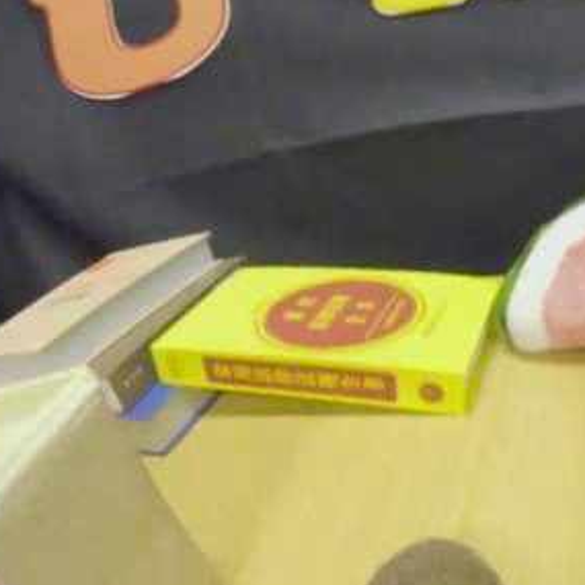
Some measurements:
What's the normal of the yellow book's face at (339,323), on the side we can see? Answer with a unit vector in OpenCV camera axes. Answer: [-0.12, -0.90, -0.43]
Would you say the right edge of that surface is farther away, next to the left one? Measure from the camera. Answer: No
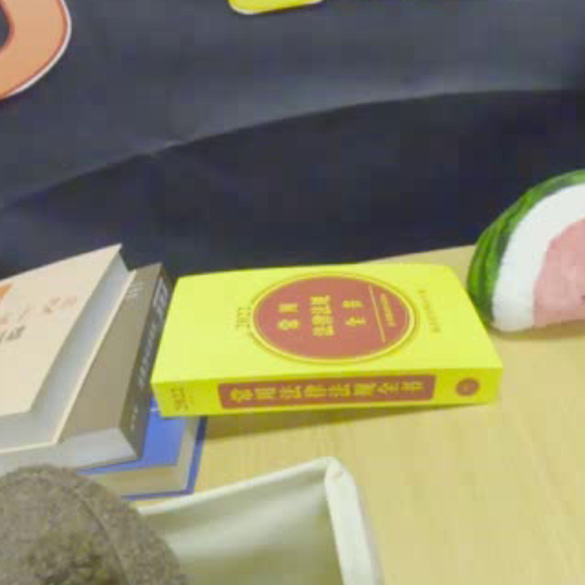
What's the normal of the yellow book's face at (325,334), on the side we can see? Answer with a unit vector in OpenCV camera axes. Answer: [-0.04, -0.85, -0.52]
